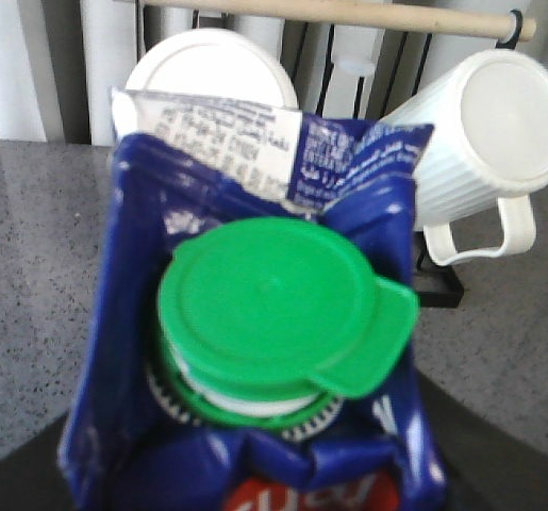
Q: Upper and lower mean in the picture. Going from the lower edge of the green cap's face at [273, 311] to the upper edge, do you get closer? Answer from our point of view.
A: No
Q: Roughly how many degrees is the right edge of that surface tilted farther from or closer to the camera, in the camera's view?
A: 0°
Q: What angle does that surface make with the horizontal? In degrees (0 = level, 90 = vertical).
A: 21°
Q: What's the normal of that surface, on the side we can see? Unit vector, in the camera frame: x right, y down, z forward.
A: x=0.00, y=-0.51, z=-0.86
